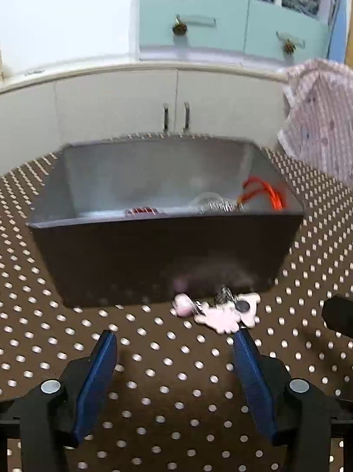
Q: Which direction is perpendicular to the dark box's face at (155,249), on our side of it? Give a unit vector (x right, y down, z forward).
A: (0.14, 0.67, -0.73)
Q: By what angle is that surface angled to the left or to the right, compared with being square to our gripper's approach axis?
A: 9 deg to the right
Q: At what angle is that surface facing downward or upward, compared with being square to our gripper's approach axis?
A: 34 deg downward
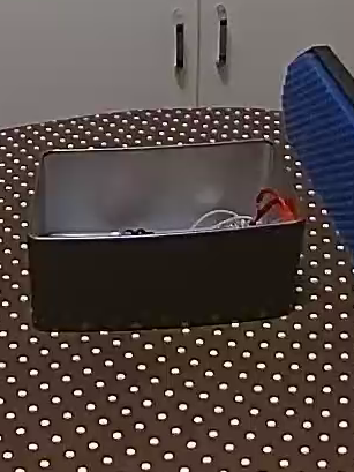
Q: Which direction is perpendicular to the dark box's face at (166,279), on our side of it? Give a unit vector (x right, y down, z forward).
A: (0.10, 0.59, -0.80)
